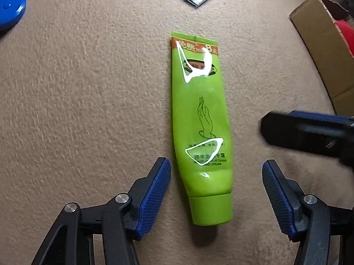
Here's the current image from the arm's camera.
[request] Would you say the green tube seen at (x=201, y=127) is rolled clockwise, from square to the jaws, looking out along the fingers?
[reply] No
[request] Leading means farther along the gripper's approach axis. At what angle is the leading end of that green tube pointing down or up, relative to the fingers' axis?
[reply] Up by 53 degrees
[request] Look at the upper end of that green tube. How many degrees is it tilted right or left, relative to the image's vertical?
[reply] Left by 7 degrees
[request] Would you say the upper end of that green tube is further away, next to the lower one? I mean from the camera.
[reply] Yes
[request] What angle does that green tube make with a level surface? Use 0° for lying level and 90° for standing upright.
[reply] 6 degrees
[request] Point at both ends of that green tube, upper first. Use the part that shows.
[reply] (x=190, y=29) and (x=215, y=224)
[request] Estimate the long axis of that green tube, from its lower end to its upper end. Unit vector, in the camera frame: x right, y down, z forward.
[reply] (-0.08, -0.96, 0.28)
